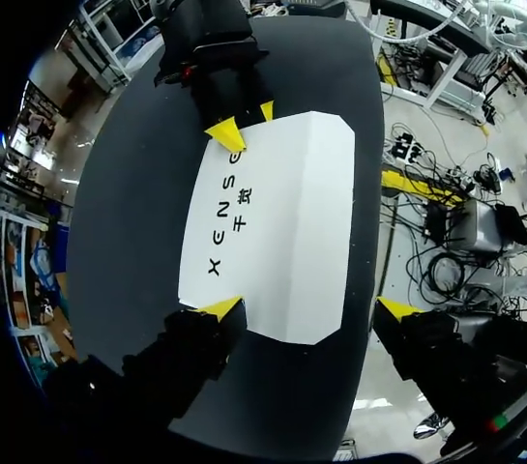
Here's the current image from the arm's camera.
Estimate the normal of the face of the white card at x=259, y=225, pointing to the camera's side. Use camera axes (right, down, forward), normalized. [-0.57, -0.19, -0.80]
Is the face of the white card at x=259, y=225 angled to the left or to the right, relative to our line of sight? to the left
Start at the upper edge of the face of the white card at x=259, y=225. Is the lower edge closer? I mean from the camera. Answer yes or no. yes
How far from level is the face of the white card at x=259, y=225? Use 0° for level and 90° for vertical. 24 degrees
